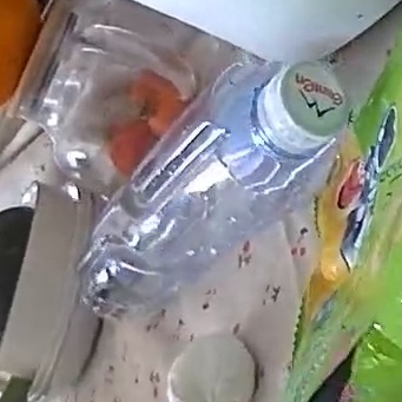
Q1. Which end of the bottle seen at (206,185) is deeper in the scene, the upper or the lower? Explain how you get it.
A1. Ends: lower (92,314); upper (330,66)
Axis, upper to lower (right, down, forward): x=-0.46, y=0.45, z=0.77
Result: Lower

